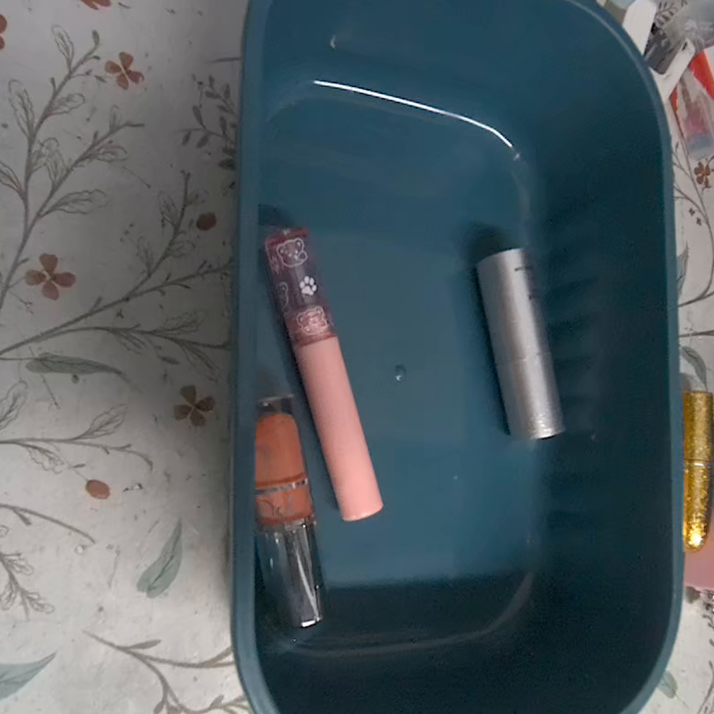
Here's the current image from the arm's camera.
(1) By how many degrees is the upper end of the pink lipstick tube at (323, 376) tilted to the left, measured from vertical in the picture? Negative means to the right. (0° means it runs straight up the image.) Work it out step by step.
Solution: Ends: upper (281, 229); lower (364, 518)
Result: 16
